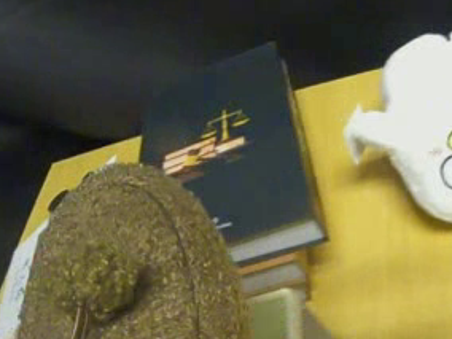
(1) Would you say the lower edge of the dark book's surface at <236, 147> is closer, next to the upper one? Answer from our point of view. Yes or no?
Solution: Yes.
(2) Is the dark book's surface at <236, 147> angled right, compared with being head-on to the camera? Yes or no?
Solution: No.
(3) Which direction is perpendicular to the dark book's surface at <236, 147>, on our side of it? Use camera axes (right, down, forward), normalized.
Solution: [-0.45, -0.63, -0.64]
